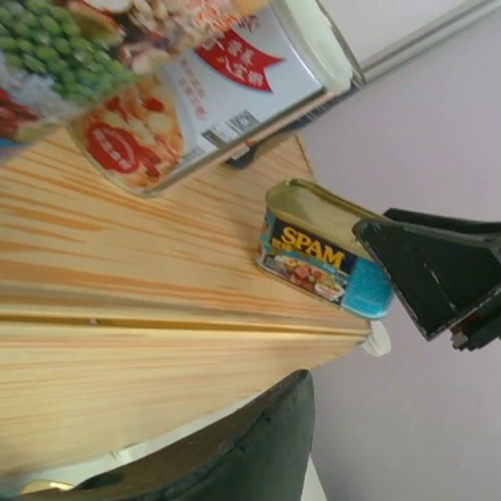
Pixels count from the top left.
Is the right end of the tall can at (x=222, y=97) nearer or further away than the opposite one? nearer
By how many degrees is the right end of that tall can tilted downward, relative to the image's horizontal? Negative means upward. -29
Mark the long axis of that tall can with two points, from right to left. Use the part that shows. (x=342, y=32) and (x=96, y=167)
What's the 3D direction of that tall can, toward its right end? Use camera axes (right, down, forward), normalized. [0.81, -0.42, -0.42]
